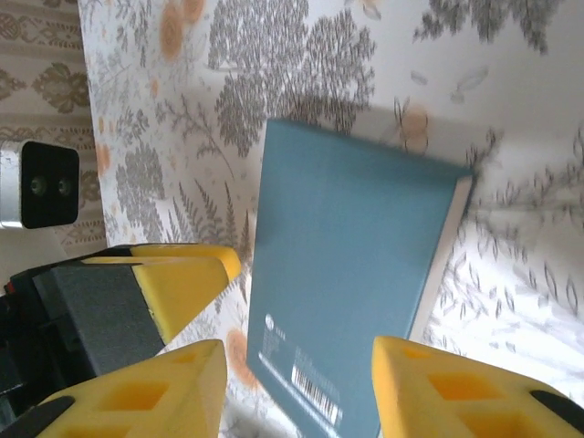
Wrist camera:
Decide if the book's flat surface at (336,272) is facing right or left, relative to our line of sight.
Left.
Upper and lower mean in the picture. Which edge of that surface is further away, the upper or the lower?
The lower edge.
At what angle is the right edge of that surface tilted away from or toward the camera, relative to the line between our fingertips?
Toward the camera by 49 degrees.
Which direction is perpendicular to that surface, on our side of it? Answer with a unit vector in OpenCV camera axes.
x=-0.75, y=0.16, z=-0.64
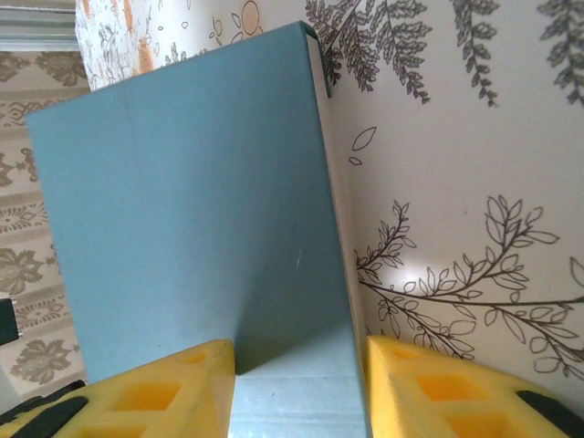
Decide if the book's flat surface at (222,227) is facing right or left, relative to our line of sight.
Left.
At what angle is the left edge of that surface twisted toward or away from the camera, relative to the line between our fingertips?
Away from the camera by 21 degrees.
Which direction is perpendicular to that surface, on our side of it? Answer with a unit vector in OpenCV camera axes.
x=-0.35, y=0.18, z=-0.92
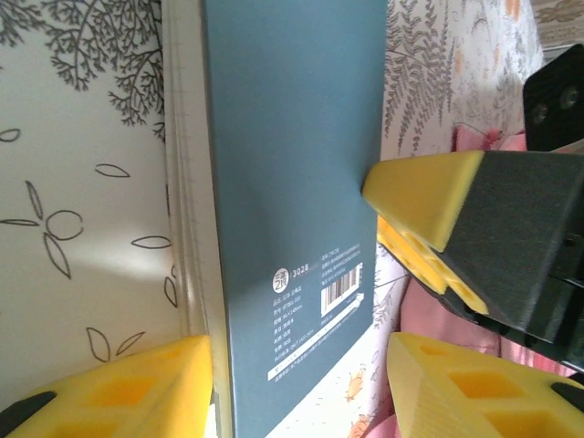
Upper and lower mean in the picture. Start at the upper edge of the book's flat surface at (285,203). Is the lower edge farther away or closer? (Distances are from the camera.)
Farther away.
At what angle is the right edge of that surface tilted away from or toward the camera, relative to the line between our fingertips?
Away from the camera by 53 degrees.
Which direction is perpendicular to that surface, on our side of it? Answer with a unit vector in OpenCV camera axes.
x=0.79, y=0.16, z=-0.59
